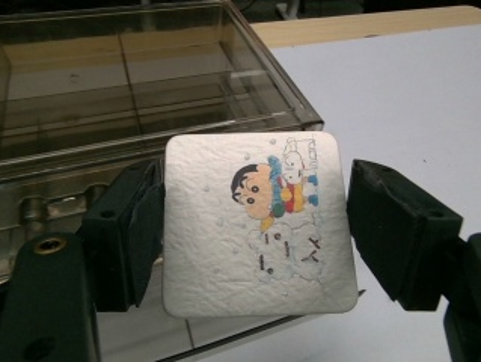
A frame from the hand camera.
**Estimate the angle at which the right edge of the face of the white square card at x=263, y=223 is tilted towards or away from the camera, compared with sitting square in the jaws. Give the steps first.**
Normal (right, down, forward): [0.05, -0.26, -0.96]
Line between the fingertips: [1.00, 0.00, 0.02]
Result: 2° away.

